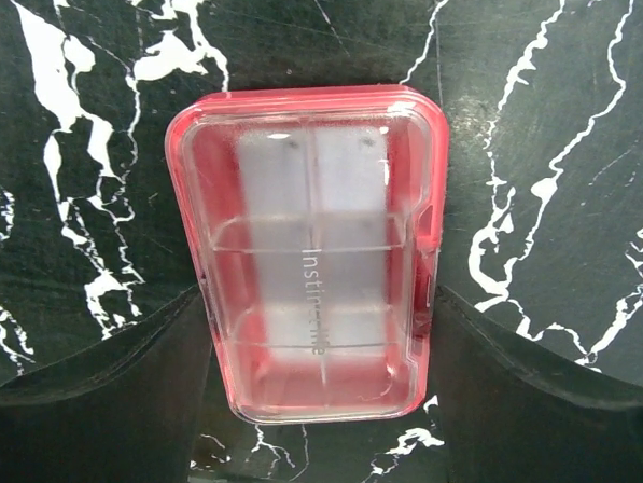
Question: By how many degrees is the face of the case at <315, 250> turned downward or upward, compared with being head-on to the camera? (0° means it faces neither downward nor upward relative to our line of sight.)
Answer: 28° down

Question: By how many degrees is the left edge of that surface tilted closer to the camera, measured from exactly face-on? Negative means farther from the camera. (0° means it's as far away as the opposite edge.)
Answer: -4

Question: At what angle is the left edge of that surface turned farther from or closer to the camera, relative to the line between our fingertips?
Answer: 3° farther

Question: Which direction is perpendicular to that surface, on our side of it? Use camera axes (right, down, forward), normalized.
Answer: [-0.05, 0.45, -0.89]

